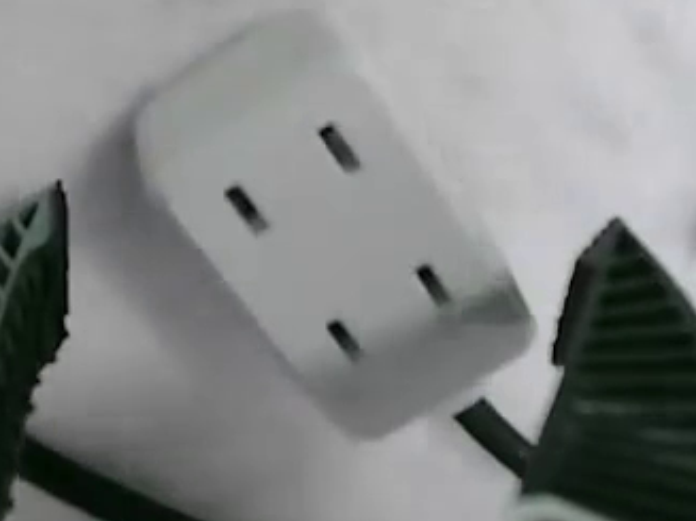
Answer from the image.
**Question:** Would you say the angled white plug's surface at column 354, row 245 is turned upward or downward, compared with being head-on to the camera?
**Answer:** down

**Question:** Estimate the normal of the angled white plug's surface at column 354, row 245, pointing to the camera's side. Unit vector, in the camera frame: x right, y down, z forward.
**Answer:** x=0.23, y=0.52, z=-0.82

